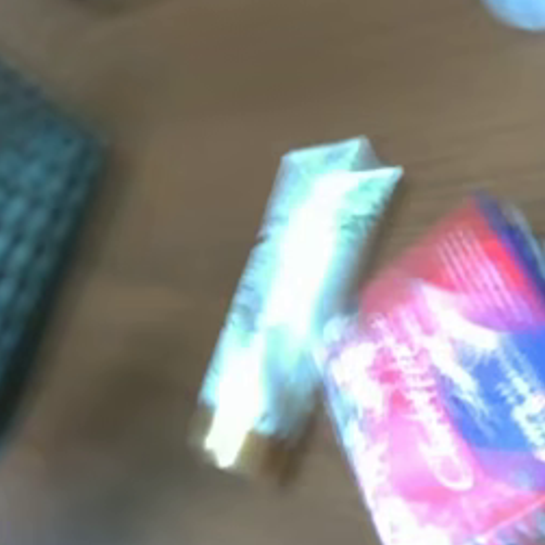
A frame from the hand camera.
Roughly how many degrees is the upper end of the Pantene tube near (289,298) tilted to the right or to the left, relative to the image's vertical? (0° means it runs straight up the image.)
19 degrees right
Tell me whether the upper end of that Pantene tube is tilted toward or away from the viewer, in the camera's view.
away
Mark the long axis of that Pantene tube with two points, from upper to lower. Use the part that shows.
(347,132) and (230,471)
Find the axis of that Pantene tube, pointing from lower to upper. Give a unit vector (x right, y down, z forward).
[0.32, -0.89, 0.33]
